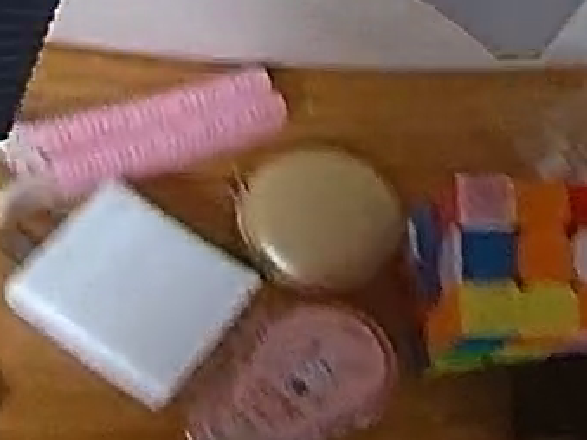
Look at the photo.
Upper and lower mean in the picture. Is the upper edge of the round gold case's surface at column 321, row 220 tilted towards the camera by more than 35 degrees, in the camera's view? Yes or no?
no
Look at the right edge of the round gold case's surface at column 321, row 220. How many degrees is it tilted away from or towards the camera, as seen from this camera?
16 degrees away
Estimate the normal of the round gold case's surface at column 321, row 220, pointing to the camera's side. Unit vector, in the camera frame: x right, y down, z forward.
(0.24, -0.30, -0.92)
